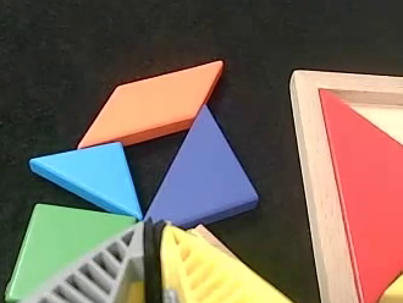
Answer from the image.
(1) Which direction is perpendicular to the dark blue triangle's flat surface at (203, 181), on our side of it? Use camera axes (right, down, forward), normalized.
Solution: x=0.12, y=-0.55, z=-0.83
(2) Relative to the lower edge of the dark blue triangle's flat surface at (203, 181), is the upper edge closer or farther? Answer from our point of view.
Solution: Farther
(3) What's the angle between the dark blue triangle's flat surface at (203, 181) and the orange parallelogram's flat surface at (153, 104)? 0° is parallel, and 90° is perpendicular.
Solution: 5 degrees
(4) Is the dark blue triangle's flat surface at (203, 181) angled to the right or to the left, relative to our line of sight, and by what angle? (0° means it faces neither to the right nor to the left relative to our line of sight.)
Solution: Right by 8 degrees
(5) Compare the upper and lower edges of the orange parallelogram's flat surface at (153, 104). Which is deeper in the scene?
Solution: Upper
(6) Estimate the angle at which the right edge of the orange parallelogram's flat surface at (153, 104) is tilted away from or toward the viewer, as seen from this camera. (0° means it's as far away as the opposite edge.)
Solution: 0 degrees
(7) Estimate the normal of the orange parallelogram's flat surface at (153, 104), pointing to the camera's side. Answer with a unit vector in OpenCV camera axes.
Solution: x=0.07, y=-0.62, z=-0.78
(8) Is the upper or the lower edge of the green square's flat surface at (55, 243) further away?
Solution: Upper
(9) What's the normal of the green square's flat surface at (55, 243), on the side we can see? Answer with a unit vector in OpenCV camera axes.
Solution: x=0.10, y=-0.58, z=-0.81
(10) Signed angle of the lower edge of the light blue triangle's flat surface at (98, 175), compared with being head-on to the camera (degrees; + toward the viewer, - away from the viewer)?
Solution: 31
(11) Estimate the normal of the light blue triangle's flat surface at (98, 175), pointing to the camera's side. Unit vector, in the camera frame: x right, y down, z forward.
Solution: x=0.09, y=-0.56, z=-0.83
